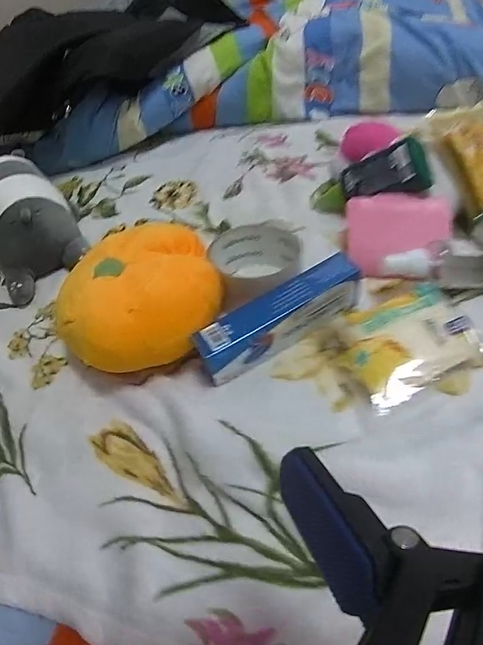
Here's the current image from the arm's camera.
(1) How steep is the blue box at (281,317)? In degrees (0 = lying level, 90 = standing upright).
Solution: 2 degrees
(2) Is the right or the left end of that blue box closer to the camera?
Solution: left
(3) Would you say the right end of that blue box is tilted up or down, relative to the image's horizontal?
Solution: up
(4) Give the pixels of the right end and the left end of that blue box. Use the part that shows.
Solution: (358,269) and (203,364)
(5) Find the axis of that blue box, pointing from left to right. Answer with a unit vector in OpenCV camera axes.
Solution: (0.85, -0.49, 0.21)
